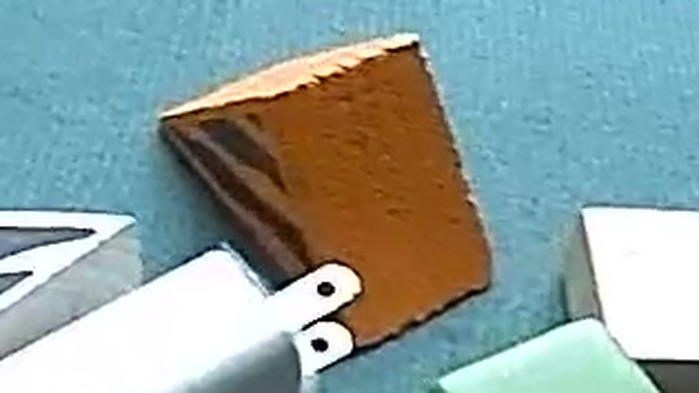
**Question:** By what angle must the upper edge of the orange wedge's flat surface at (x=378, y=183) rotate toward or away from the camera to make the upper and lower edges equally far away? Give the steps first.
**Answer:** Normal (right, down, forward): (0.48, -0.04, -0.88)
Result: turn it 3 degrees toward the camera

